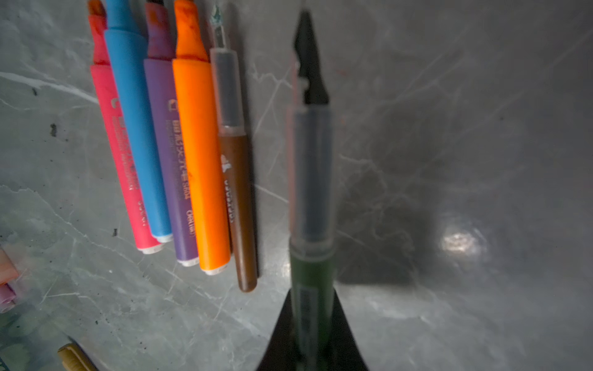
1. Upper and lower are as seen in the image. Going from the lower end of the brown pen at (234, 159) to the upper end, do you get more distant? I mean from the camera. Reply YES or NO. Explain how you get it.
Ends: upper (218, 5); lower (248, 291)
Axis, lower to upper (right, down, forward): (-0.02, -0.94, -0.34)
Result: NO
